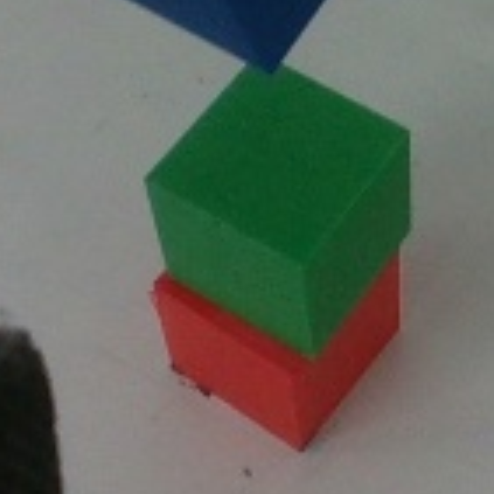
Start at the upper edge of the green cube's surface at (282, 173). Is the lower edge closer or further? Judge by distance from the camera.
closer
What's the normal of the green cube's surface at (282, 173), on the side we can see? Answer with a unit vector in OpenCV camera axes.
[-0.06, -0.49, -0.87]
